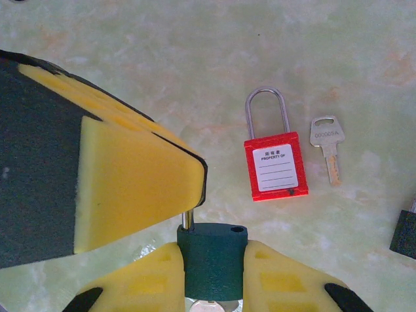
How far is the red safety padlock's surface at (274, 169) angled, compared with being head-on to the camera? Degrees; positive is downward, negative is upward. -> -3
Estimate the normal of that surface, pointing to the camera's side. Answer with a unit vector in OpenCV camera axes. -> [-0.29, -0.11, -0.95]
